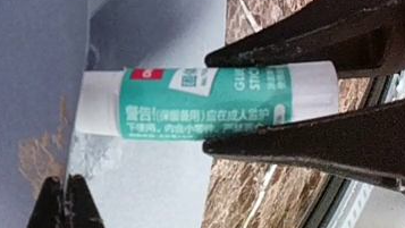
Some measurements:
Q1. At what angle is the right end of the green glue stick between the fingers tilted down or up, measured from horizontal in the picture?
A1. Up by 5 degrees.

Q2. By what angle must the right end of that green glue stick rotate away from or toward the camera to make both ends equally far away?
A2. Turn it away from the camera by 6 degrees.

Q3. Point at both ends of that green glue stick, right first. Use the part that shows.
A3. (337, 87) and (76, 109)

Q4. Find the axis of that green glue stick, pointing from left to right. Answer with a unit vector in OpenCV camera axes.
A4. (0.99, -0.05, -0.10)

